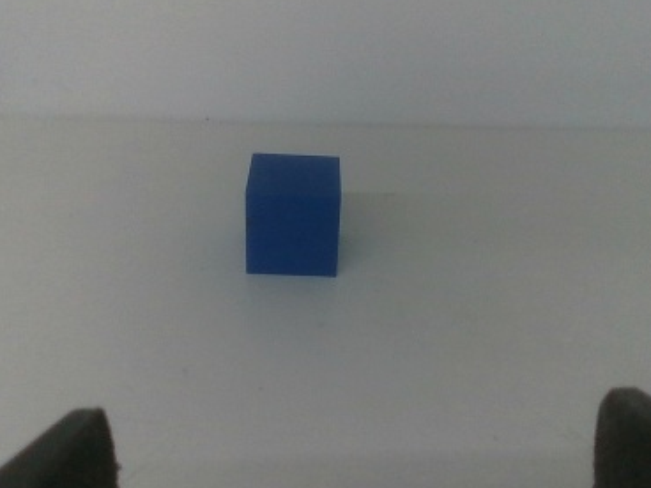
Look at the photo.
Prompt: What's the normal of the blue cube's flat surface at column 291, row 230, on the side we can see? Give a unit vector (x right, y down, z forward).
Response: [0.01, 0.60, -0.80]

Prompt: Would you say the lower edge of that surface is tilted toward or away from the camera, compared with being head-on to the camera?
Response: away from the camera

